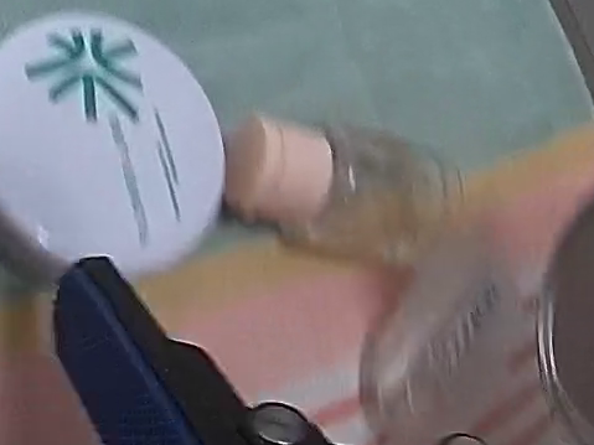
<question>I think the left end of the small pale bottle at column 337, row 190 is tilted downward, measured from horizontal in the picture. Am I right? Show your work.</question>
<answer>Ends: left column 220, row 160; right column 451, row 221
Result: no</answer>
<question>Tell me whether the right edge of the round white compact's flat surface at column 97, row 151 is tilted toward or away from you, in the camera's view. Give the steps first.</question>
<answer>Normal (right, down, forward): x=0.60, y=-0.26, z=-0.76
Result: away from me</answer>
